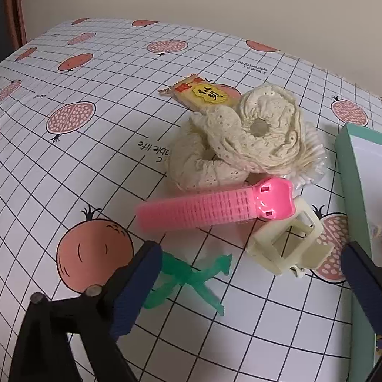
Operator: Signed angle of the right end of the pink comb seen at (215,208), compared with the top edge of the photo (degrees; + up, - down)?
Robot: 9
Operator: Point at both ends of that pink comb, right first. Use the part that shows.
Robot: (293,195) and (136,219)
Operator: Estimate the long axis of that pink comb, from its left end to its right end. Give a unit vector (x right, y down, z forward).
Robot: [0.97, -0.15, -0.20]
